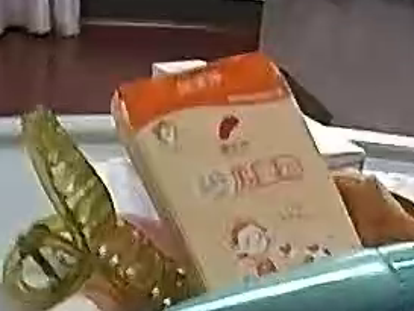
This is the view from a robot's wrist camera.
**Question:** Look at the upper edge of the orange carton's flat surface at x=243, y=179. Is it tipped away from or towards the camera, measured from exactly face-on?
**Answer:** Away

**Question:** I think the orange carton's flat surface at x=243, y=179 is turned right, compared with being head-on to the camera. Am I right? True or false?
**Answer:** True

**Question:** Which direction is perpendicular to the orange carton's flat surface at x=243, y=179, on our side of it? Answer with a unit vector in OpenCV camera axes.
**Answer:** [0.16, -0.39, -0.91]

